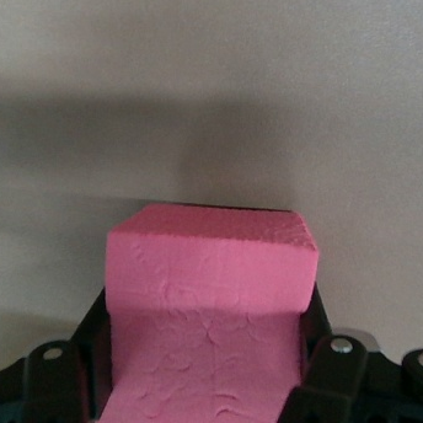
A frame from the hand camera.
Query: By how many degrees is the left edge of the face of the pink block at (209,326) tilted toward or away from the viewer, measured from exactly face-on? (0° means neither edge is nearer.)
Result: Away by 5°.
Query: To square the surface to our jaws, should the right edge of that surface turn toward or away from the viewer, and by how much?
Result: Turn it away from the viewer by 2°.
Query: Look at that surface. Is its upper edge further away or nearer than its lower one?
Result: Nearer.
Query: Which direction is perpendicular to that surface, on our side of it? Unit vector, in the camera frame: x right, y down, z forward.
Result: [-0.08, 0.17, -0.98]
